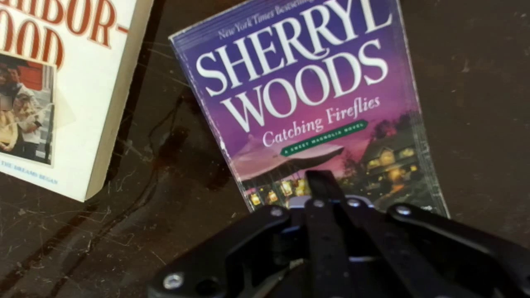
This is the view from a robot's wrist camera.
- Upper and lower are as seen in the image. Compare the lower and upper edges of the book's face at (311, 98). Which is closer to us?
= the upper edge
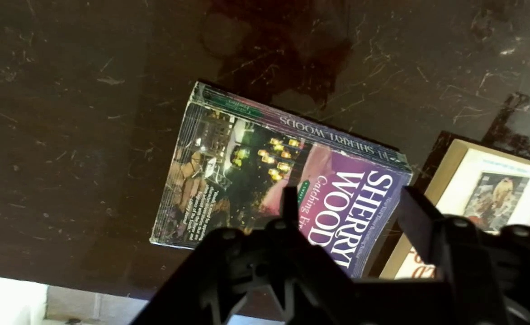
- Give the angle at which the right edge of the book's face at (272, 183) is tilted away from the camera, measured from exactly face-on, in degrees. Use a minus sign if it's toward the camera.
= 5
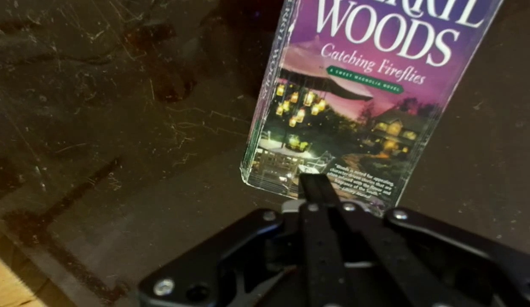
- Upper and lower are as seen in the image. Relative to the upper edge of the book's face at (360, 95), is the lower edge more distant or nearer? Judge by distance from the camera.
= more distant
